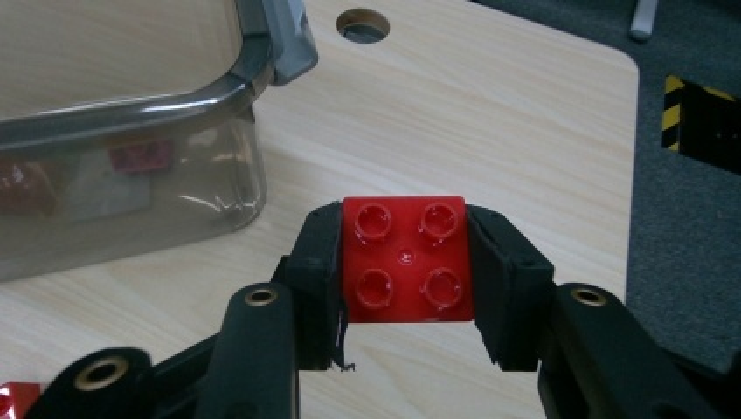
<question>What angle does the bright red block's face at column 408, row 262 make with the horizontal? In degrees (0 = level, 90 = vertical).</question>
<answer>8 degrees</answer>
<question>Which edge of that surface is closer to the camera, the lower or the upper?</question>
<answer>lower</answer>
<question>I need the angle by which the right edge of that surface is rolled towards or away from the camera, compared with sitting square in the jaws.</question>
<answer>away by 1 degree</answer>
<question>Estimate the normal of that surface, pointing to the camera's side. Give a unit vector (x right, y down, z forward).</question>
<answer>[0.02, -0.35, -0.94]</answer>
